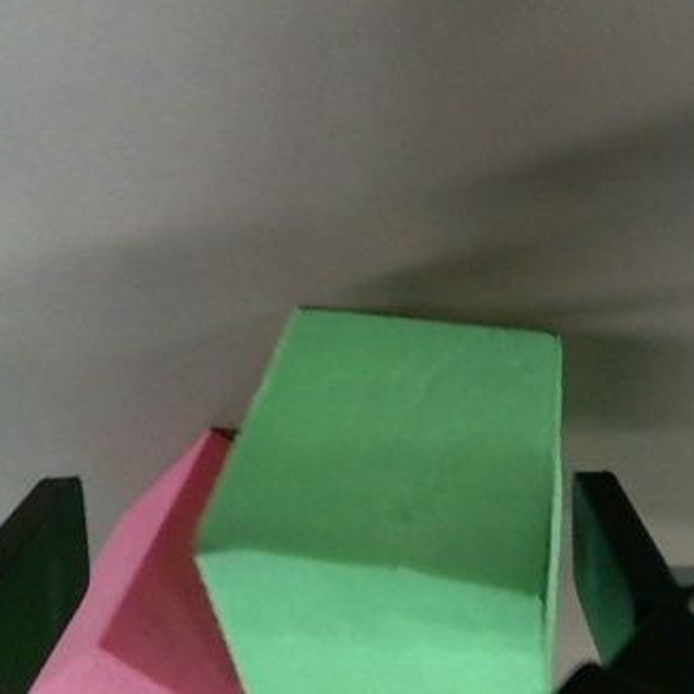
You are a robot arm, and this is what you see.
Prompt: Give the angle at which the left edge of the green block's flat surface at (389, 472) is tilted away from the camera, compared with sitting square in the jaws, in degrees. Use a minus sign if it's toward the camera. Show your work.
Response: Normal (right, down, forward): x=-0.13, y=-0.69, z=-0.71
Line between the fingertips: x=1.00, y=-0.01, z=-0.04
Result: 5

